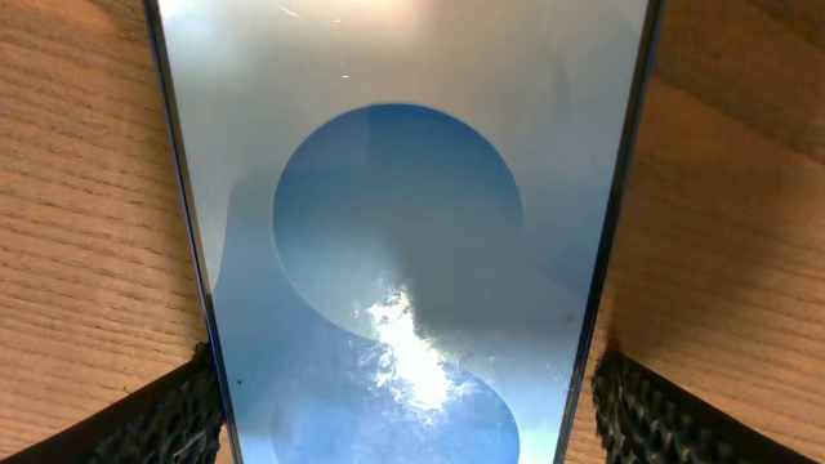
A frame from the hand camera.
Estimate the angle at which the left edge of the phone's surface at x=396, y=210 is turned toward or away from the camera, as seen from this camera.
3 degrees away

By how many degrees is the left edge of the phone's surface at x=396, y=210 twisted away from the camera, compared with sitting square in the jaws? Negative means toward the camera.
0

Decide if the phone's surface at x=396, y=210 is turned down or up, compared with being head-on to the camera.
down

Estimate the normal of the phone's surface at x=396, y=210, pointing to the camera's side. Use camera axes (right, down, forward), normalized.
(-0.01, 0.35, -0.94)

